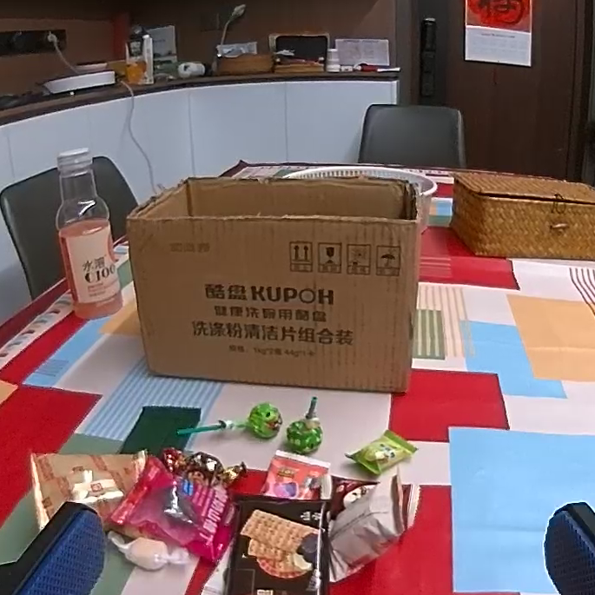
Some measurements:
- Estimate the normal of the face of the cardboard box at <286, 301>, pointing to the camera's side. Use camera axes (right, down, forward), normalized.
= x=-0.18, y=0.43, z=-0.88
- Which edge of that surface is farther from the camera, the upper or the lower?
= the lower edge
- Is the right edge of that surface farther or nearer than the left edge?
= nearer
